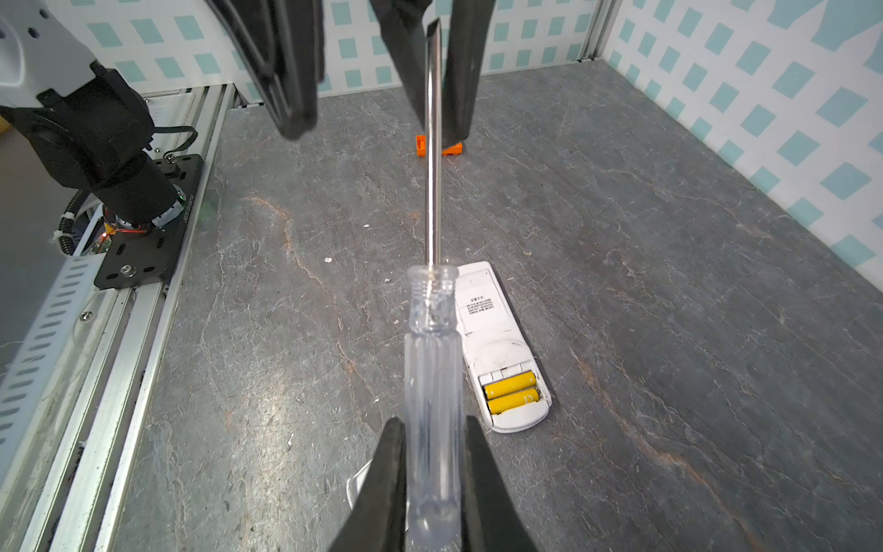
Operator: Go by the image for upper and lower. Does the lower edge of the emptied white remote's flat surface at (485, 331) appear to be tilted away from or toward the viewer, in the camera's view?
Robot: toward the viewer
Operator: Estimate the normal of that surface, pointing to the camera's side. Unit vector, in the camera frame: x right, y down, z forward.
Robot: [0.01, -0.53, -0.85]
